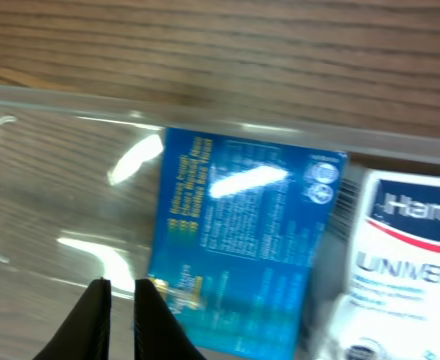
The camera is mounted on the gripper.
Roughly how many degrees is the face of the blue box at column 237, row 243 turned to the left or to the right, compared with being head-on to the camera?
to the right by 8 degrees
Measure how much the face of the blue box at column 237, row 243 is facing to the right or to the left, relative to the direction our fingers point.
to the left by 12 degrees
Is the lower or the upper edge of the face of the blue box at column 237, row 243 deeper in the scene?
the lower edge
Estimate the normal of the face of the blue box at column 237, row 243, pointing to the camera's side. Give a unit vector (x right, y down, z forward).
x=0.09, y=0.14, z=-0.99
